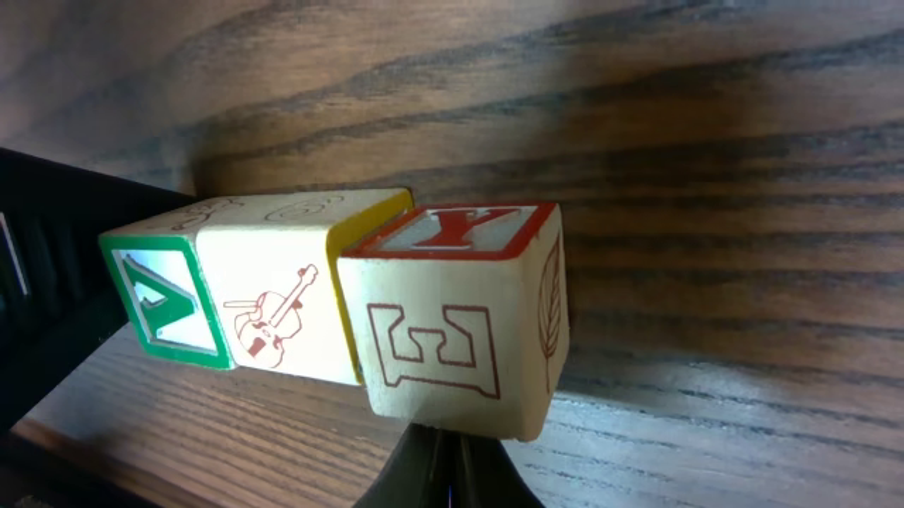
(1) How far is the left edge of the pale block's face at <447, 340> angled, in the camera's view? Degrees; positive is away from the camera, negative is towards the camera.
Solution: 22
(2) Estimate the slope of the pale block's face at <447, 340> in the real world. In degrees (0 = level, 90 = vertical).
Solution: 5 degrees.
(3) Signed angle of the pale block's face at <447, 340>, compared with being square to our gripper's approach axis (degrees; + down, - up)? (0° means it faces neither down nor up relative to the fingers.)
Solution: -4
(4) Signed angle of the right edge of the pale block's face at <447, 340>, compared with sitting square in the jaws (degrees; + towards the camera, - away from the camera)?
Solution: 19
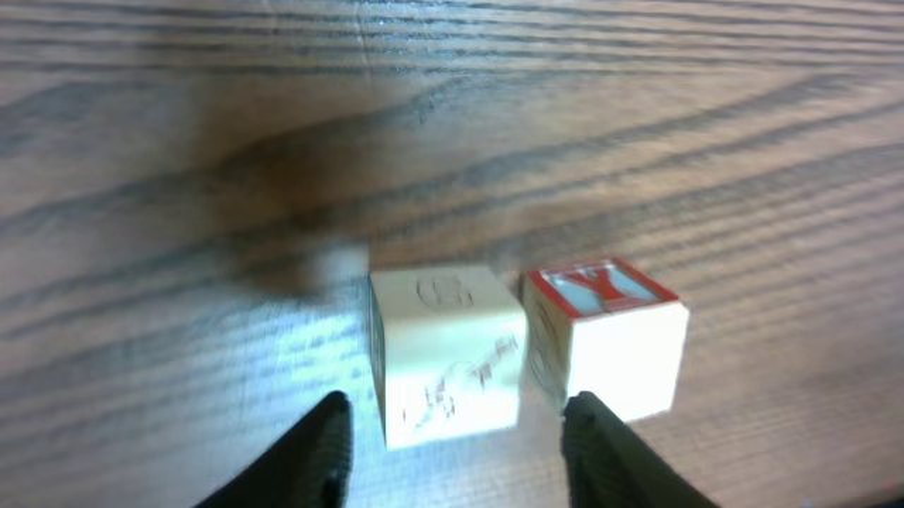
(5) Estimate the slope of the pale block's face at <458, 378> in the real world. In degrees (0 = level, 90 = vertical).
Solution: 6 degrees.
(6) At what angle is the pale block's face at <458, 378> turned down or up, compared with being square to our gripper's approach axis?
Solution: 9 degrees up.
